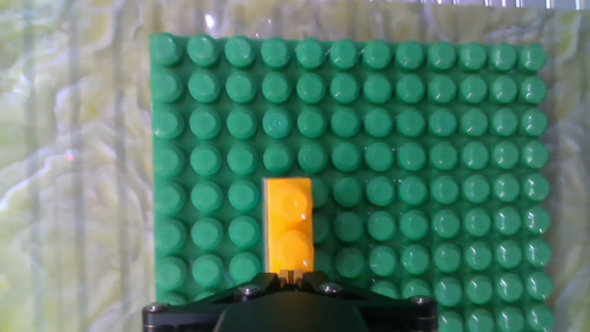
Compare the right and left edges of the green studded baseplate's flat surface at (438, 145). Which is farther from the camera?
The right edge.
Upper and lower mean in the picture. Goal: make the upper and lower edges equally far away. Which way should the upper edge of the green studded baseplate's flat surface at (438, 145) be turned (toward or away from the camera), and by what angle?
Turn it 4° toward the camera.
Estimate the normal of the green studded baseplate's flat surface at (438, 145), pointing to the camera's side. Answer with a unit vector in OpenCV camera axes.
x=0.13, y=-0.02, z=-0.99
